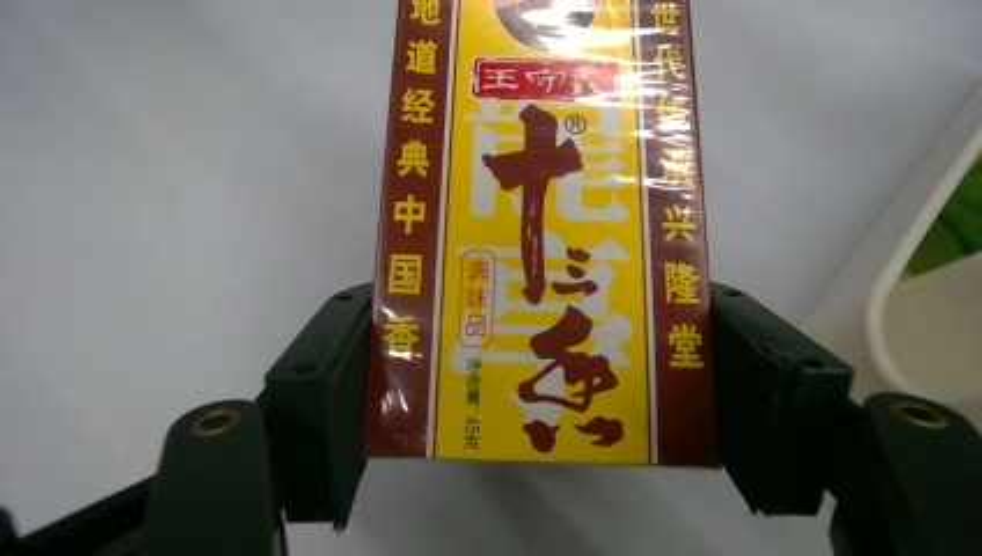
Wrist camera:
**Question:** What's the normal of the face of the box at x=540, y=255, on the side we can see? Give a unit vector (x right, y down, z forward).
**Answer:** (0.00, -0.23, -0.97)

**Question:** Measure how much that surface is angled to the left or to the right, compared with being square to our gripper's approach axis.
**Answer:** 1 degree to the left

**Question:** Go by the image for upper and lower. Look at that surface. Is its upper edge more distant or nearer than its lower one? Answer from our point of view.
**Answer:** more distant

